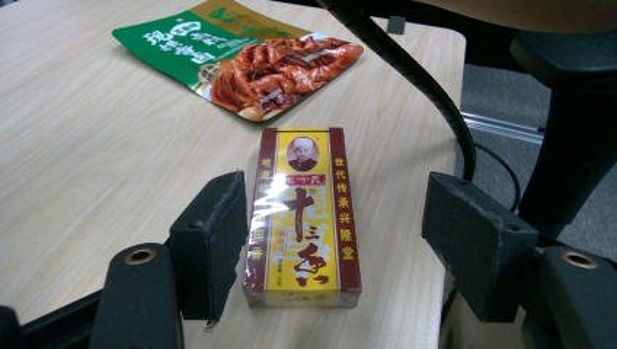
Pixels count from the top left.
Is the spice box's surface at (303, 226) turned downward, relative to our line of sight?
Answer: No.
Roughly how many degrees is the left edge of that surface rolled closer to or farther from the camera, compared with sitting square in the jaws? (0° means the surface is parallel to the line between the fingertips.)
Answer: 0°.
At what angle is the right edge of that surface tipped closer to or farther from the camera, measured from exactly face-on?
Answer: 0°.
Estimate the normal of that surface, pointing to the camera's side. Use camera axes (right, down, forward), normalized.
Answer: [0.01, -0.65, -0.76]
